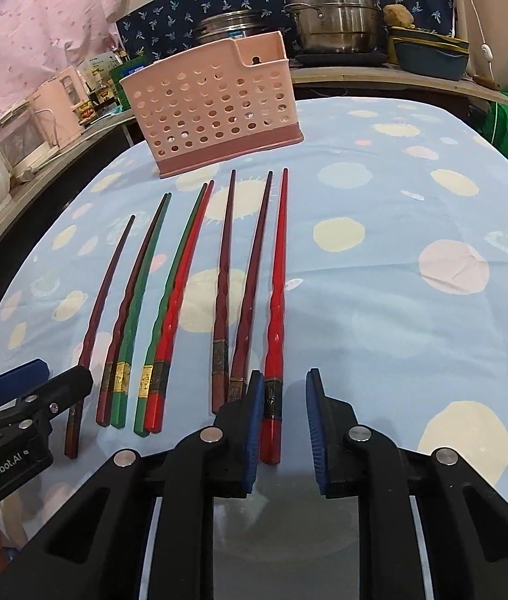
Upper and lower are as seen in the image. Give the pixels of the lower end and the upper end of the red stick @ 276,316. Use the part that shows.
270,464 and 285,168
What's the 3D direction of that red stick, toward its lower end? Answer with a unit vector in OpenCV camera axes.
(-0.09, 0.79, -0.61)
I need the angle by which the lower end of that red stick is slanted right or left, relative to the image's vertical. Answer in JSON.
{"direction": "left", "degrees": 3}
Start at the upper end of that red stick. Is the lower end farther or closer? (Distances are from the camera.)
Closer
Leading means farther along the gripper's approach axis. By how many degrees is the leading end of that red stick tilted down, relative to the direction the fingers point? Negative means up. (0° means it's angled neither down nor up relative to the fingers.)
-39
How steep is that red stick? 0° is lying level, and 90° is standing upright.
0°
